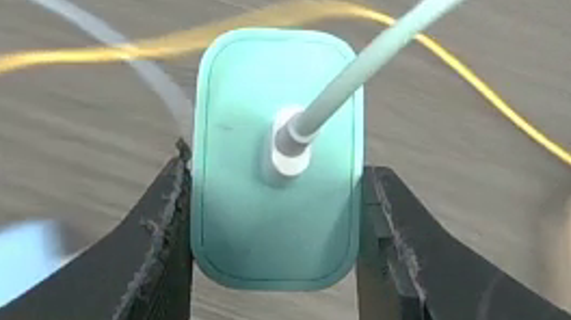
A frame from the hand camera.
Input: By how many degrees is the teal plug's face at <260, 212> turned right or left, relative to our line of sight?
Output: left by 3 deg
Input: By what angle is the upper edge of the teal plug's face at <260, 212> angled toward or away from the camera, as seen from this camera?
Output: toward the camera by 3 deg
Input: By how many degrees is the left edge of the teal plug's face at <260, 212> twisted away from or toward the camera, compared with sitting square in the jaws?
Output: away from the camera by 1 deg
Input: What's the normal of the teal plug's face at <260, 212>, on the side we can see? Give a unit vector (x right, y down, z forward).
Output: [-0.03, 0.00, -1.00]
